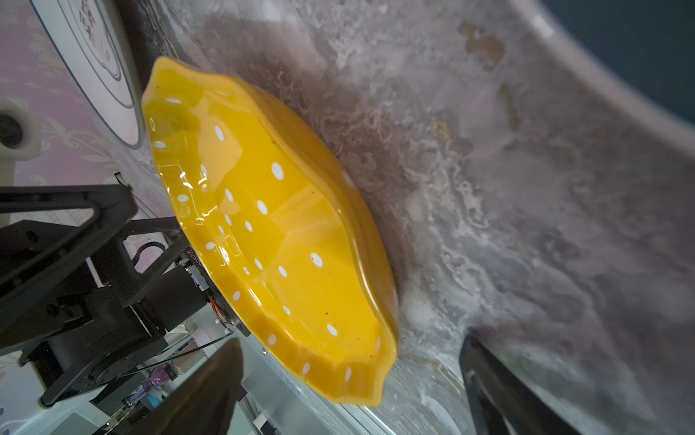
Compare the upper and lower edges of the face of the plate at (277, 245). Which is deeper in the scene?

the lower edge

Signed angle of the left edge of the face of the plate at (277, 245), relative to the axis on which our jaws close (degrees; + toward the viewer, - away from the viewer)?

-36

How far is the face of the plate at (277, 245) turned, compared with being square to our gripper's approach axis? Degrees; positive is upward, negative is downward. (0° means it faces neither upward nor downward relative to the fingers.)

-7

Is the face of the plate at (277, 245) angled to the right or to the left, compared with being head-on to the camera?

left

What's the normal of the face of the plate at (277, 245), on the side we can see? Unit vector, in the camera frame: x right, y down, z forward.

[-0.59, 0.47, -0.66]

